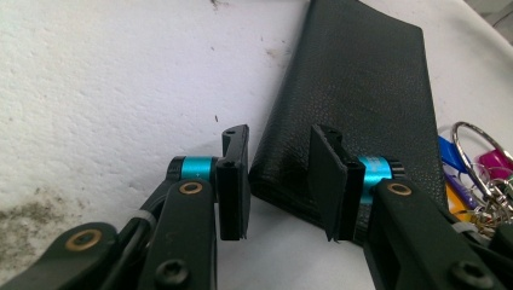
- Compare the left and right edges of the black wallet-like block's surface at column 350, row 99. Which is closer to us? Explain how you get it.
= Normal (right, down, forward): (0.29, -0.50, -0.82)
Result: Left
